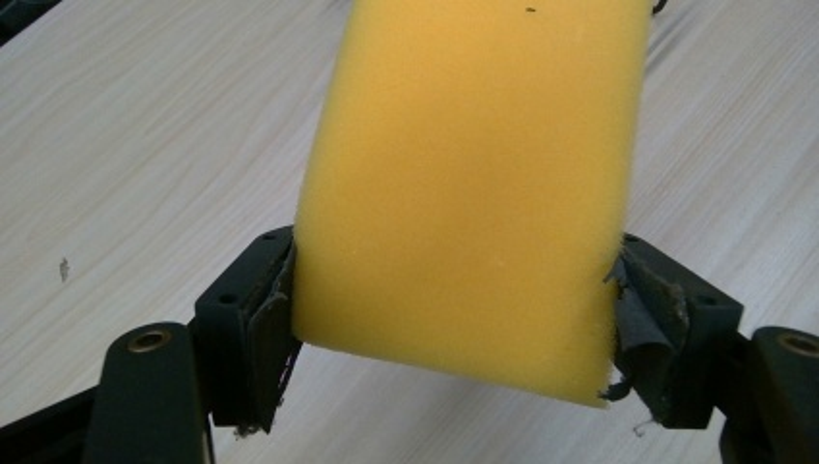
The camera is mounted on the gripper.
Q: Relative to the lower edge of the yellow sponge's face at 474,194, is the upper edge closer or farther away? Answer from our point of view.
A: farther away
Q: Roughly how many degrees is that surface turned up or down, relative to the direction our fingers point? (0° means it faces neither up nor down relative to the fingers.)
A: up by 22°
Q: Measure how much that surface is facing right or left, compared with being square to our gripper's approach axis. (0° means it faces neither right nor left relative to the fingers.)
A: left by 5°
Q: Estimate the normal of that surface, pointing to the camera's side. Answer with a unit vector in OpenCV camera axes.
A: (-0.08, -0.08, -0.99)
